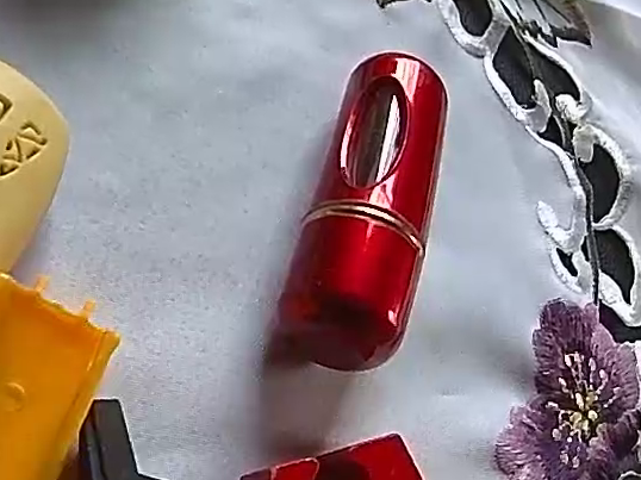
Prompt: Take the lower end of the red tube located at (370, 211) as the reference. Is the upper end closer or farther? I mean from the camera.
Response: Farther

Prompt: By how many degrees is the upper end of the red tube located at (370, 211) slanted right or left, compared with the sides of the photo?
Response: 14° right

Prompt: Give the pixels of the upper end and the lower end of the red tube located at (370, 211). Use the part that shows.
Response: (403, 54) and (326, 366)

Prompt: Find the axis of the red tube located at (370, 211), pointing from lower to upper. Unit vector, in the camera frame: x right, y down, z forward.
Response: [0.25, -0.82, 0.51]

